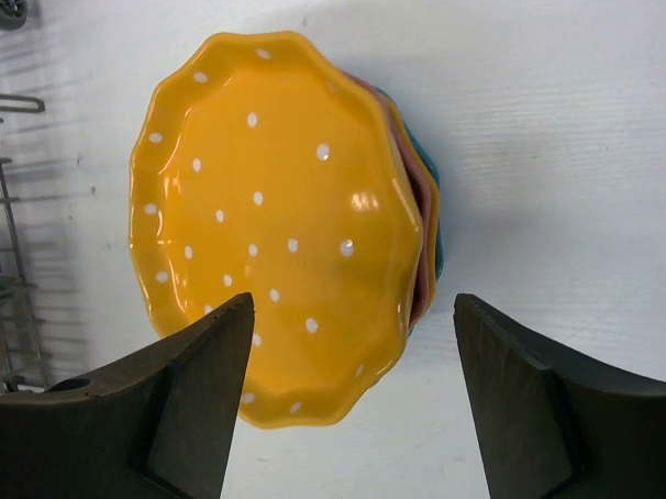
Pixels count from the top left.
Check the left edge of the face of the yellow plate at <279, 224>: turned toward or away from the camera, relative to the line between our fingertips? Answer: Away from the camera.
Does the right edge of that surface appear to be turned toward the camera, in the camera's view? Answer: Yes.
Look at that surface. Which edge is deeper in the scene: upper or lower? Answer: The lower edge.
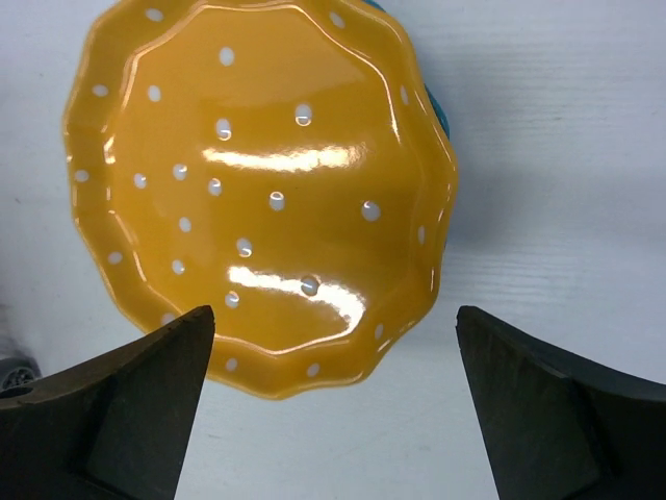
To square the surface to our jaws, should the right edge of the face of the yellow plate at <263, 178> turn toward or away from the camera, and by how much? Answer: Turn it 18 degrees away from the camera.
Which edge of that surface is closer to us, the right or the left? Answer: The right edge.
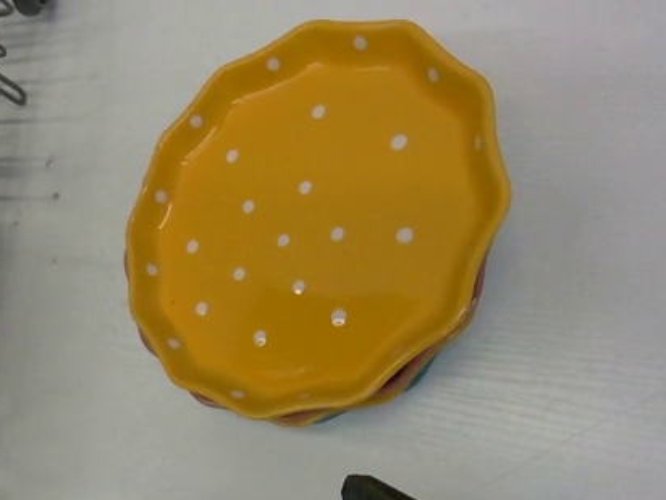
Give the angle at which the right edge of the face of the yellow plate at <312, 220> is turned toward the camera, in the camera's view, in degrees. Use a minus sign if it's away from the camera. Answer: 23
